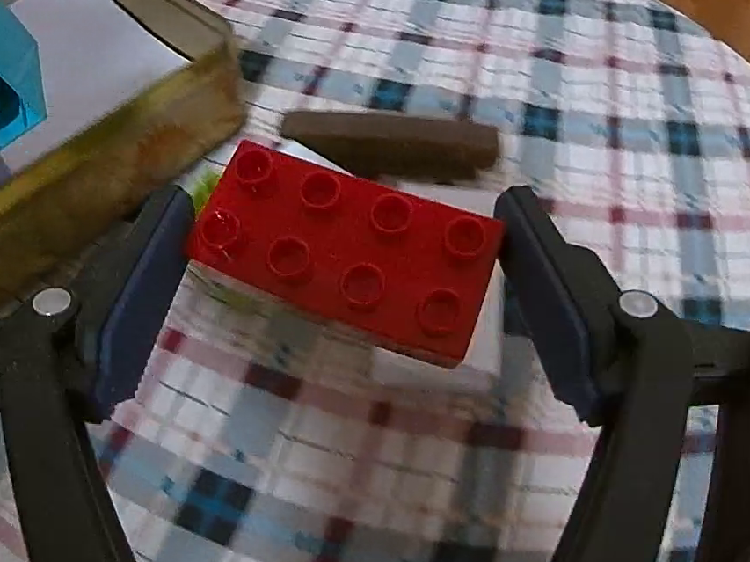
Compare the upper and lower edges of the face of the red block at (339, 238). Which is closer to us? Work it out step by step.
Normal (right, down, forward): (-0.03, -0.23, -0.97)
Result: lower

